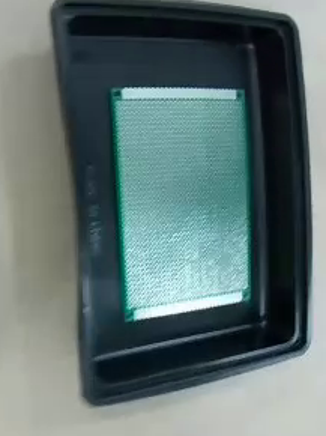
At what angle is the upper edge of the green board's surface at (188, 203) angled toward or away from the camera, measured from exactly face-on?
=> 4 degrees toward
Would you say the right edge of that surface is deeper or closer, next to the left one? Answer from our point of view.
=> deeper
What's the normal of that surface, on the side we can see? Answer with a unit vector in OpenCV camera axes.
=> x=0.45, y=0.08, z=-0.89
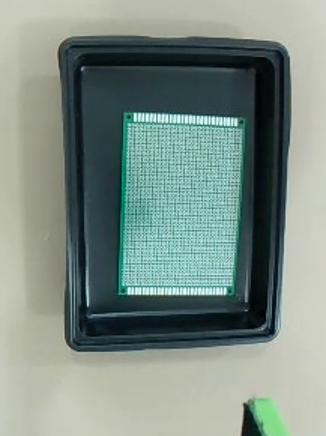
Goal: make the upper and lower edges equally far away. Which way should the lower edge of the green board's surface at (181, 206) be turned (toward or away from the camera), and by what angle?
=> turn it 9 degrees toward the camera
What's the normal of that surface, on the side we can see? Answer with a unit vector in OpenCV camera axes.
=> x=0.15, y=0.17, z=-0.97
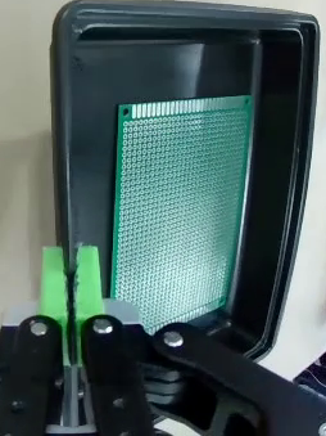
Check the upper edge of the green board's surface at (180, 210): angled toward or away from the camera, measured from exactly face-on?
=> toward
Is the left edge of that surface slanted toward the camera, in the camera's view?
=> yep
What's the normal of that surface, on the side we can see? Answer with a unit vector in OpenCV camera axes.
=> x=0.62, y=0.34, z=-0.71
